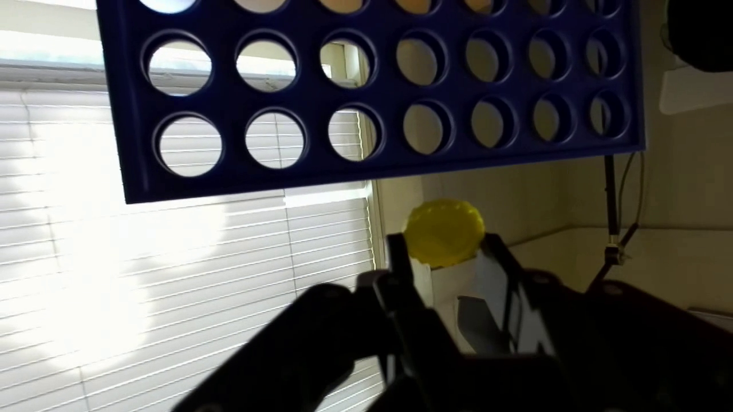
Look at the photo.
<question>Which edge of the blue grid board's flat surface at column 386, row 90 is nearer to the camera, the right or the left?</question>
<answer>the left edge</answer>
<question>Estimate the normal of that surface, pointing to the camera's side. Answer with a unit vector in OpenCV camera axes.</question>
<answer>(0.27, 0.04, -0.96)</answer>
